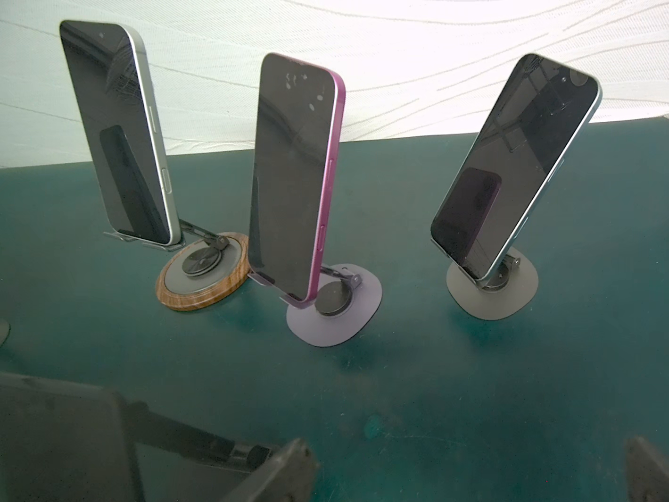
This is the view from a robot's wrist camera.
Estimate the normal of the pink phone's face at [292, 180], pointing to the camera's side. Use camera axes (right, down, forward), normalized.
(-0.73, 0.14, -0.67)

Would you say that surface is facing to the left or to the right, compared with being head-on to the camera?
left

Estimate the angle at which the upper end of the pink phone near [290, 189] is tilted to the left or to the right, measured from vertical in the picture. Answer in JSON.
{"direction": "right", "degrees": 4}

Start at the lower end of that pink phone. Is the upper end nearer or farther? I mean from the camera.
nearer

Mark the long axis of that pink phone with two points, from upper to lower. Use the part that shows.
[299, 59] and [282, 307]

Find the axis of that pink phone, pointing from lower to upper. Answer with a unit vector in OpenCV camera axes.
(0.12, -0.94, -0.32)

